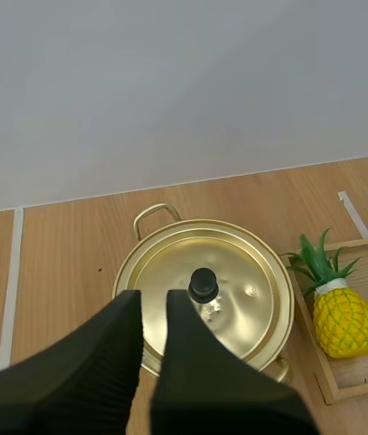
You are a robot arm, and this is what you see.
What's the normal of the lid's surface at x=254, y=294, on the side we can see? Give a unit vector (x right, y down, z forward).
x=0.00, y=-0.61, z=-0.80
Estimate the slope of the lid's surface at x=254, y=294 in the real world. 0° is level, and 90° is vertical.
2 deg
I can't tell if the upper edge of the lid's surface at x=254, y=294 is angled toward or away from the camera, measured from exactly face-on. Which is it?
away from the camera
